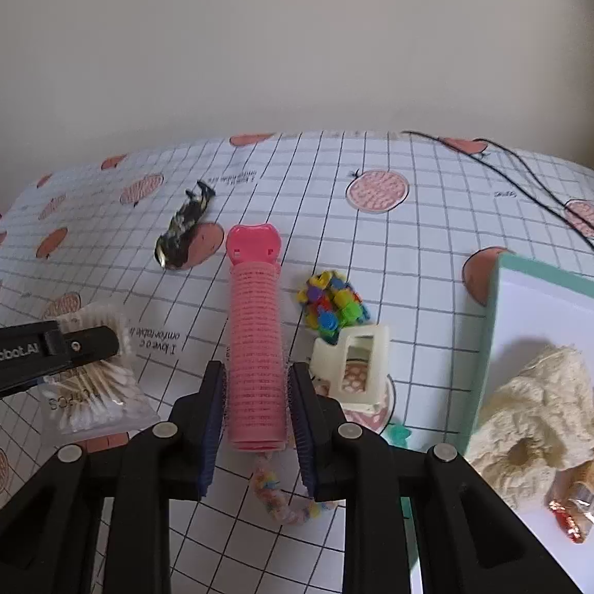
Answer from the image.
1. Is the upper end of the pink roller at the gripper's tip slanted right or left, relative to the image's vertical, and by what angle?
0°
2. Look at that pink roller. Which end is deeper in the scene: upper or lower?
Upper
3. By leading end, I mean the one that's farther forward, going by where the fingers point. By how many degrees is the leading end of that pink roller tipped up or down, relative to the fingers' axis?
Up by 39°
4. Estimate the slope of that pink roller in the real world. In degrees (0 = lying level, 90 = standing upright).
1°
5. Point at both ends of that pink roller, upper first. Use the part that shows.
(255, 224) and (255, 451)
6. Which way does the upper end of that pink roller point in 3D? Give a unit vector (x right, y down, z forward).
x=-0.08, y=-0.82, z=0.56
